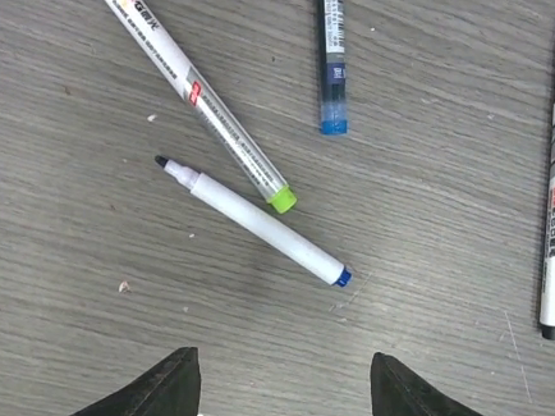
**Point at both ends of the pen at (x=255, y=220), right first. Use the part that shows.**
(x=349, y=281) and (x=156, y=156)

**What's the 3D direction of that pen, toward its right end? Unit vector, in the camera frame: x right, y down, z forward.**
[0.83, 0.54, 0.10]

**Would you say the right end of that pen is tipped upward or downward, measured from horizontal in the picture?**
down

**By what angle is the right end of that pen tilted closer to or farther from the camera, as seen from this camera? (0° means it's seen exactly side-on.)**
farther by 5 deg

